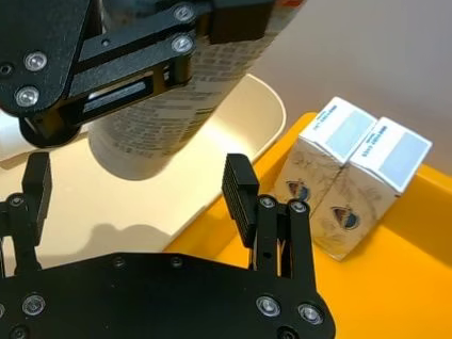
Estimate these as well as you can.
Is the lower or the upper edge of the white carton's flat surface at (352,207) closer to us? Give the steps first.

Normal (right, down, forward): x=-0.60, y=0.55, z=-0.59
Result: upper

